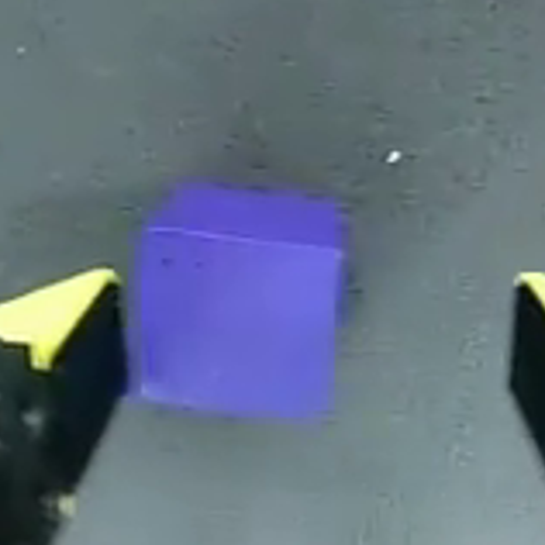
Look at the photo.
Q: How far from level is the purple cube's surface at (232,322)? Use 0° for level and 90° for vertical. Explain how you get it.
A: Normal (right, down, forward): x=-0.06, y=0.34, z=-0.94
Up: x=-0.06, y=0.35, z=-0.93
Result: 1 deg
